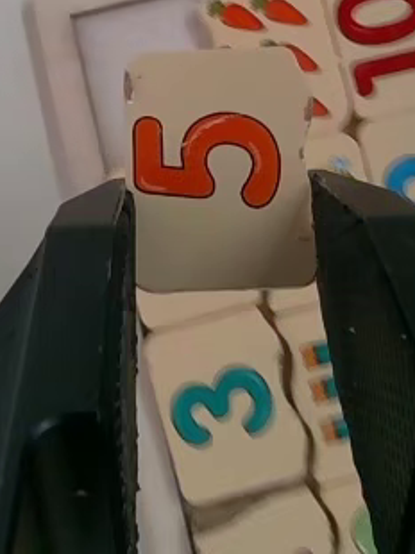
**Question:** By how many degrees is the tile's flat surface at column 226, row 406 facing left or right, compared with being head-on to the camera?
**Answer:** right by 5°

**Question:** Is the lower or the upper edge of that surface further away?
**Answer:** lower

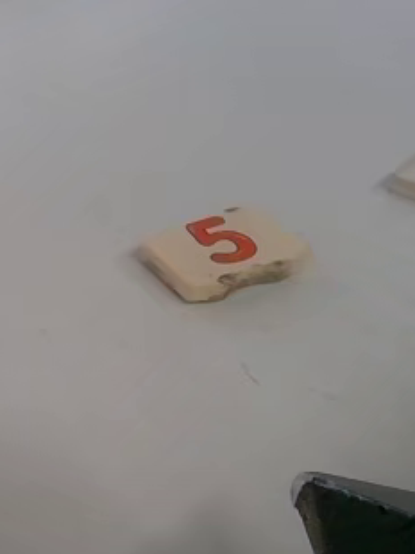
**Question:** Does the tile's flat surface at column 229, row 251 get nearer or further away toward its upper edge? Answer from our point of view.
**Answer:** further away

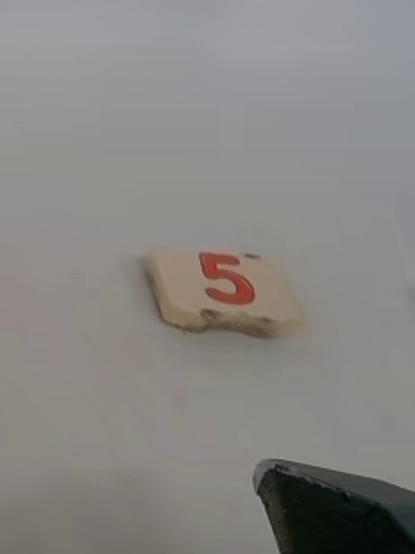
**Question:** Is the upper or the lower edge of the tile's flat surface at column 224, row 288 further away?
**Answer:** upper

